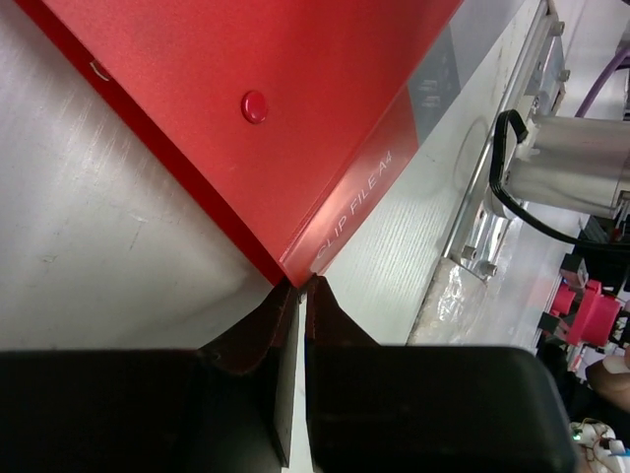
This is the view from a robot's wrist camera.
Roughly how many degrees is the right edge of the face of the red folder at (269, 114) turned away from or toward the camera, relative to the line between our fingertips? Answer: Away by 45°.
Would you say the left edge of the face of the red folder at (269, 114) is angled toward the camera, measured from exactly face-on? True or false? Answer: True.
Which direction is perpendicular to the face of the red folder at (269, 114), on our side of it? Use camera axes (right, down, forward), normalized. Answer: (0.70, 0.24, -0.67)
